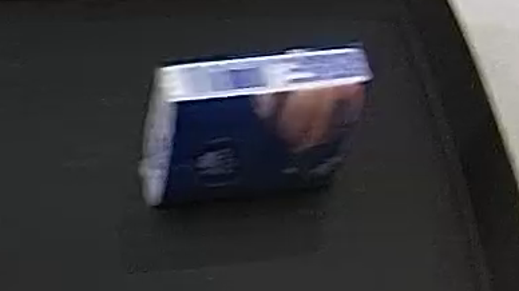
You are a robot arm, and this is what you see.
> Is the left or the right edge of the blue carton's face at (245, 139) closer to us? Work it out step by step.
Normal (right, down, forward): (0.30, 0.70, -0.65)
Result: left
